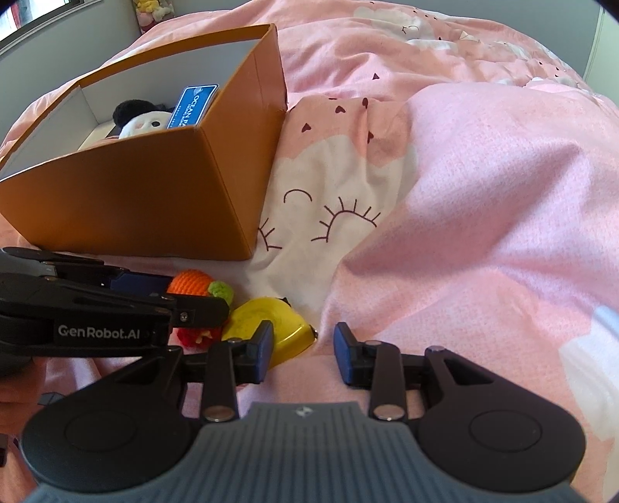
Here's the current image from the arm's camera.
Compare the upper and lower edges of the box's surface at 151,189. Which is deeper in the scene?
lower
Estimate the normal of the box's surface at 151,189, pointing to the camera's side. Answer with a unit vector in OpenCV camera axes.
[-0.06, 0.84, -0.54]
